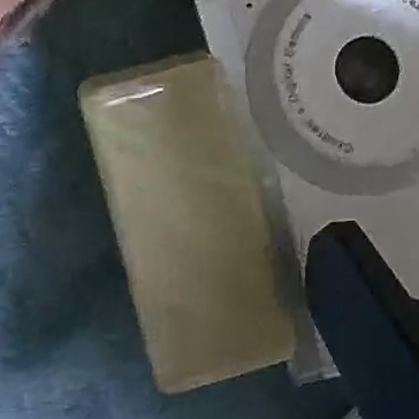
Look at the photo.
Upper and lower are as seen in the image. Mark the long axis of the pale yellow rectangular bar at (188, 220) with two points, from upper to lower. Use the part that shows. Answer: (141, 61) and (232, 379)
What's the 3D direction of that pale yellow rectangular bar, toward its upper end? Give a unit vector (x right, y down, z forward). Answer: [-0.27, -0.92, -0.27]
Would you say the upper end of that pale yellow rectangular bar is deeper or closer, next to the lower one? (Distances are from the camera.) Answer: closer
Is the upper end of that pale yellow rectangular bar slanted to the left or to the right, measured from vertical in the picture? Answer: left
